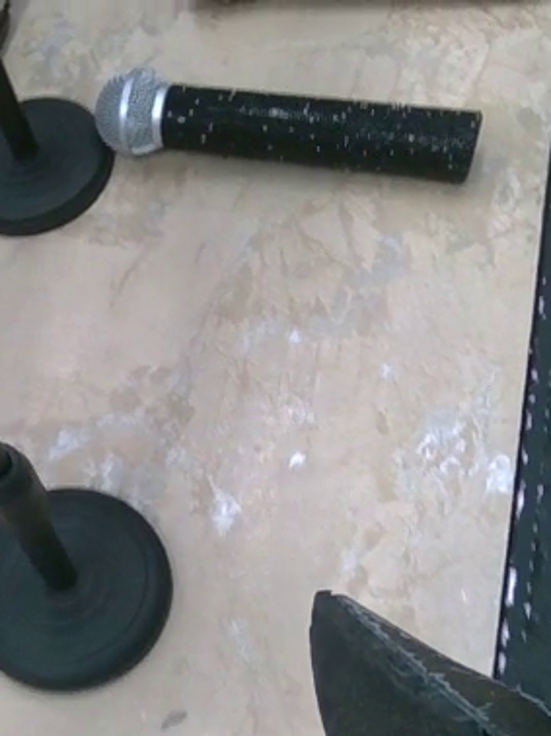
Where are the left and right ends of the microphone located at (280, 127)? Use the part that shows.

(96, 104) and (474, 153)

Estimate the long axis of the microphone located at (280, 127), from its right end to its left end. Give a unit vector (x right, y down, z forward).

[-0.97, -0.21, 0.10]

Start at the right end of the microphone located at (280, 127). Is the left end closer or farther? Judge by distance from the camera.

Farther.

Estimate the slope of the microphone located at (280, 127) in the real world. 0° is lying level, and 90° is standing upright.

4 degrees.

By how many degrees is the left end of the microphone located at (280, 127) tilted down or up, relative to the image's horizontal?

Up by 7 degrees.

